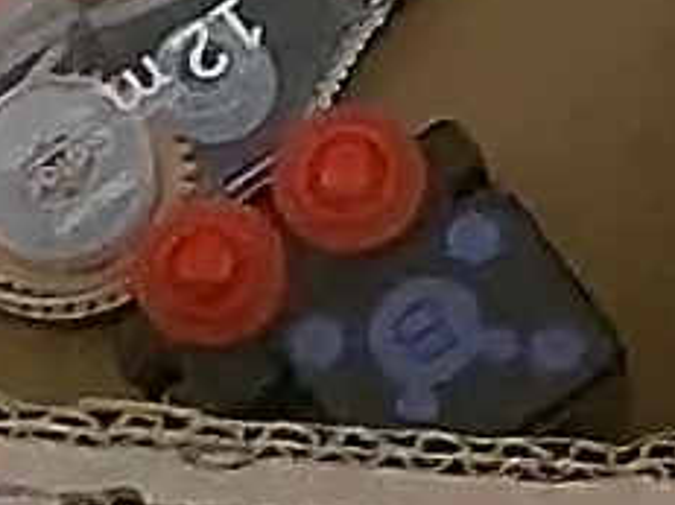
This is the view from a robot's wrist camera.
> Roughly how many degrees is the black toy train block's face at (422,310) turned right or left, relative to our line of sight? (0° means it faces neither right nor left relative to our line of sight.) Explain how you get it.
Normal (right, down, forward): [-0.09, -0.30, -0.95]
Result: left by 3°
